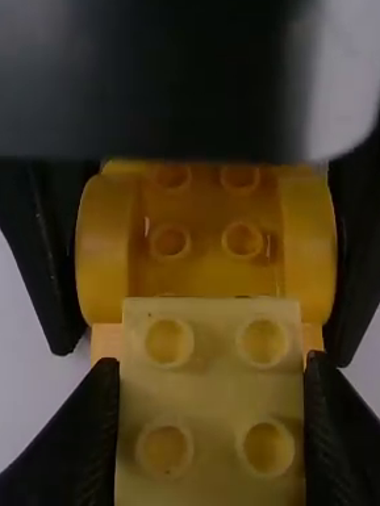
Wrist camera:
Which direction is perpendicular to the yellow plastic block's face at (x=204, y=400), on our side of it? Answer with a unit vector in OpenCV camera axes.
x=0.00, y=-0.26, z=-0.96
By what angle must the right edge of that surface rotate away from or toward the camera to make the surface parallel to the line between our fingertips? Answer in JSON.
{"turn": "toward", "degrees": 3}
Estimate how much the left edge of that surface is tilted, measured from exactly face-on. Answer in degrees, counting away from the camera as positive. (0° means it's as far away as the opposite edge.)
-1
